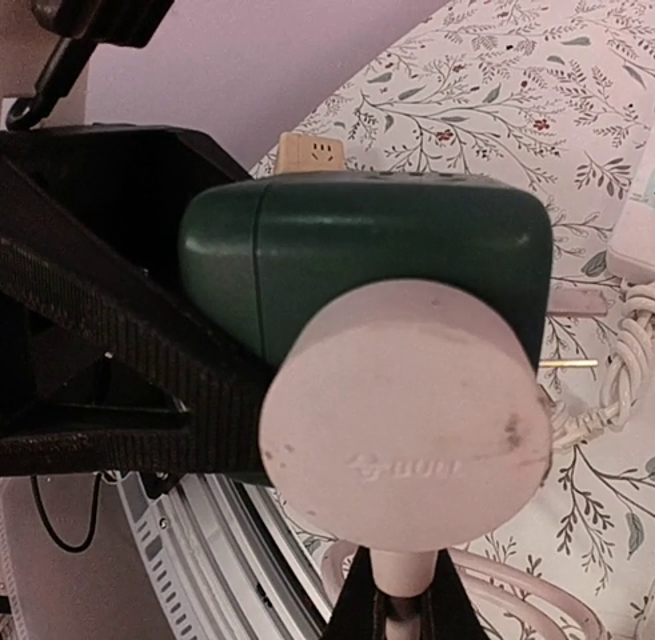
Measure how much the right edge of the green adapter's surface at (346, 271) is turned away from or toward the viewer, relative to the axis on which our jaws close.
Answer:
2 deg toward the viewer
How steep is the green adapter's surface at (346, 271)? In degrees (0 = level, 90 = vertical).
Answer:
49 deg
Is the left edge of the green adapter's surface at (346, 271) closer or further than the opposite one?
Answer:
further
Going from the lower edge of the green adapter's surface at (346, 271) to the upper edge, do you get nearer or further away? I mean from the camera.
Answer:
nearer
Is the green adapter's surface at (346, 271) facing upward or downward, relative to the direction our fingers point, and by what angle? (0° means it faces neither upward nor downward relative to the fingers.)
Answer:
5 deg upward
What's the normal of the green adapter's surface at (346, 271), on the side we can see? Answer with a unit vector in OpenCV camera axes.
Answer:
(-0.17, 0.35, -0.92)
